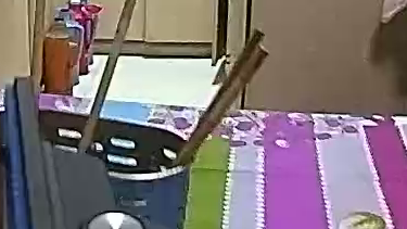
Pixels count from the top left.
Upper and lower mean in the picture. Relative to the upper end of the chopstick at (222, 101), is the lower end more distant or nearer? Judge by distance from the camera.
More distant
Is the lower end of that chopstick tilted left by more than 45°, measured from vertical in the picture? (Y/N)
N
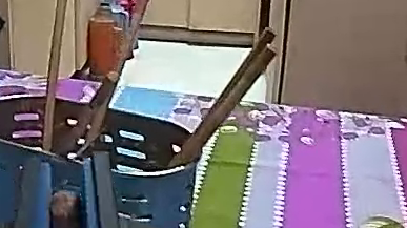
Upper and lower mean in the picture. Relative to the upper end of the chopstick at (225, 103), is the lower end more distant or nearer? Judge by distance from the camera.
More distant
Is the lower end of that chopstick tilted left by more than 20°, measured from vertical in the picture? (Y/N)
Y
